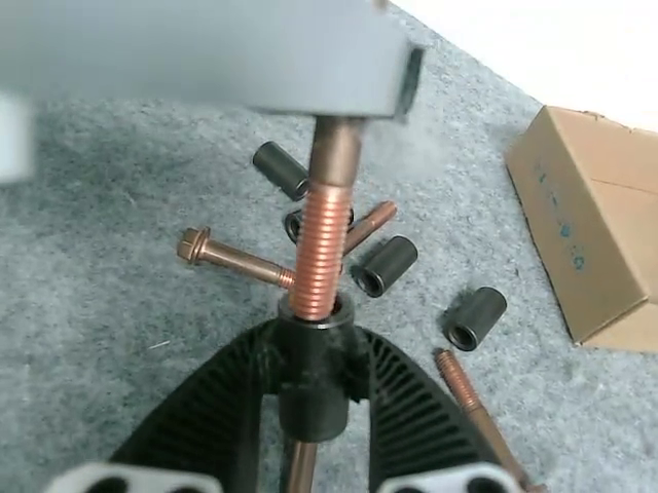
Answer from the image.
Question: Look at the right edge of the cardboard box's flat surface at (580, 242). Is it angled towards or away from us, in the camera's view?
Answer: towards us

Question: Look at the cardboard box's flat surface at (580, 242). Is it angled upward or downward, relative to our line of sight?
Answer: upward

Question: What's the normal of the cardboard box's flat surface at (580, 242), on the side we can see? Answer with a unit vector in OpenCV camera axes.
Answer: (-0.96, -0.15, -0.23)

